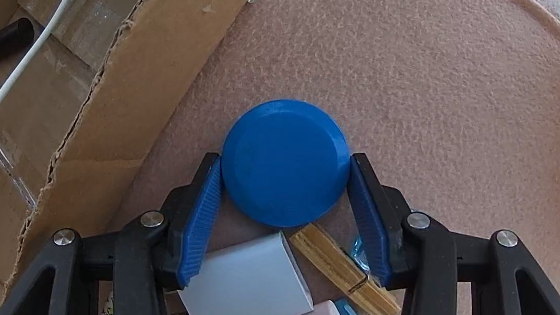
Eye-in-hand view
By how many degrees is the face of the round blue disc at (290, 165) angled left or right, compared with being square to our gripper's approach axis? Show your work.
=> Normal (right, down, forward): [-0.02, 0.10, -0.99]
Fingers: [0.01, -0.48, 0.88]
Result: Left by 1°
